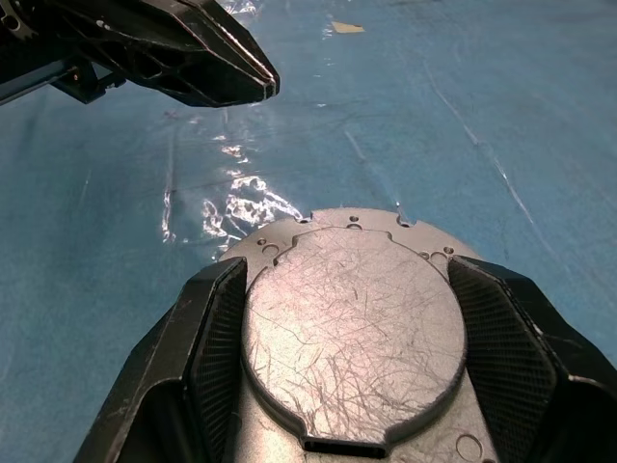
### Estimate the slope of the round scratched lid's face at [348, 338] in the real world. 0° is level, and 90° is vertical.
6 degrees

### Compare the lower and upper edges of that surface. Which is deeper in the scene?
the upper edge

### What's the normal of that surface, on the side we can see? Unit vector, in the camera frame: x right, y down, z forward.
[-0.01, -0.72, -0.69]

